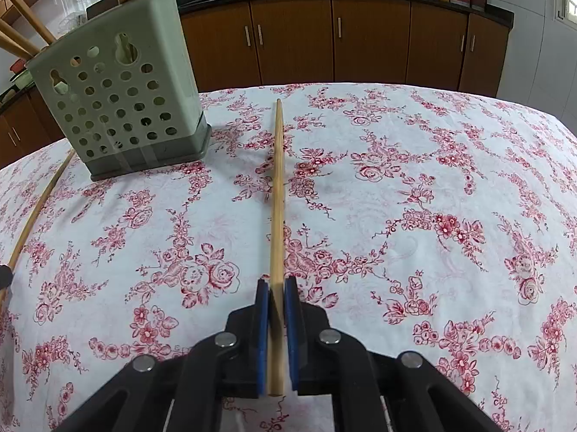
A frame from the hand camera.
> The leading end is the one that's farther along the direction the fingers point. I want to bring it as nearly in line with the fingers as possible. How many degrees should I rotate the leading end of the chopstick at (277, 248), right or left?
Turn it 1 degree left
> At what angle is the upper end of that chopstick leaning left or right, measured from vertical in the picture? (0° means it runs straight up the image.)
1 degree right
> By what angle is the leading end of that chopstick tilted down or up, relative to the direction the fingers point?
37 degrees up
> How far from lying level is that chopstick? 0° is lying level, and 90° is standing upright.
1 degree
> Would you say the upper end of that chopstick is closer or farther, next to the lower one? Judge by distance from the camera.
Farther
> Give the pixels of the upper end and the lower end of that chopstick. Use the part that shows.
(279, 99) and (275, 396)
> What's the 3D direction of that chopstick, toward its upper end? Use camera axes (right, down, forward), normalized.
[-0.01, -0.77, 0.64]
